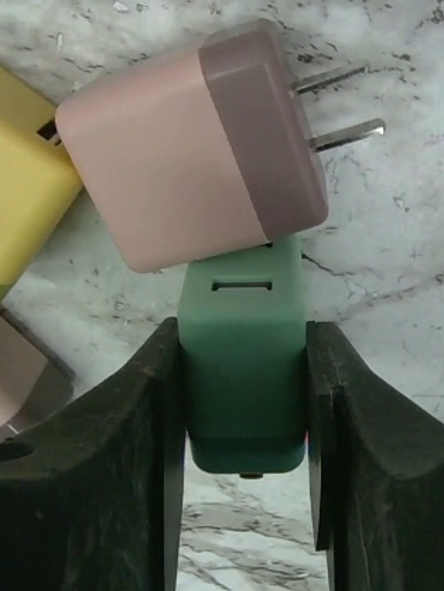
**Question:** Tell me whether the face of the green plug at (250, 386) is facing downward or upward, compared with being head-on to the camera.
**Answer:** Down

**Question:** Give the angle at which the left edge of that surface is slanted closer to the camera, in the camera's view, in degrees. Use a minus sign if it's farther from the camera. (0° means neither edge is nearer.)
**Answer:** -2

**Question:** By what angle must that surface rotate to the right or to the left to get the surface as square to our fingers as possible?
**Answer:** 0 deg

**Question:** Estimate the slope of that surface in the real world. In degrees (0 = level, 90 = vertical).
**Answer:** 9 deg

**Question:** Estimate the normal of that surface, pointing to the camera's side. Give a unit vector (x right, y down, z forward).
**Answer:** [-0.08, 0.40, -0.91]

